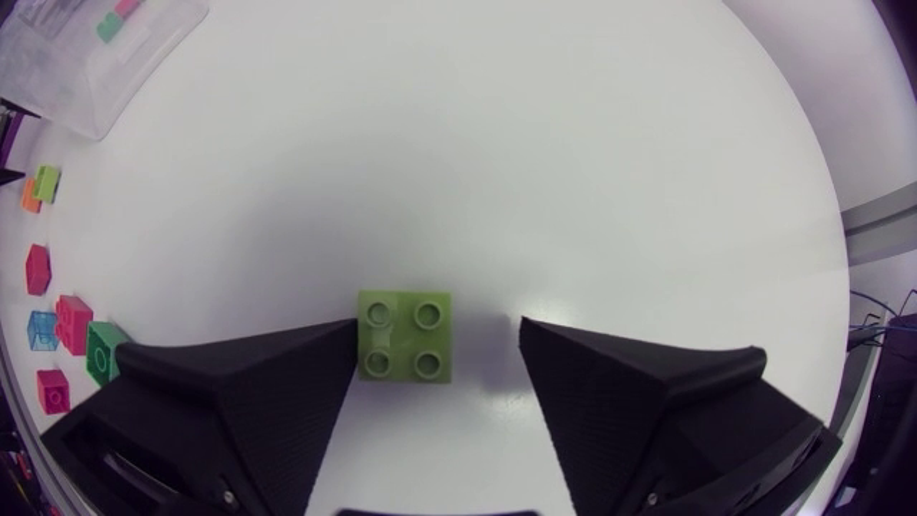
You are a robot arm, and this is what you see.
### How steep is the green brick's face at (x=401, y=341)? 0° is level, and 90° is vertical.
4°

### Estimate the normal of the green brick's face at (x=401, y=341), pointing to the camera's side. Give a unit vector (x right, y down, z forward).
(0.02, -0.09, -1.00)

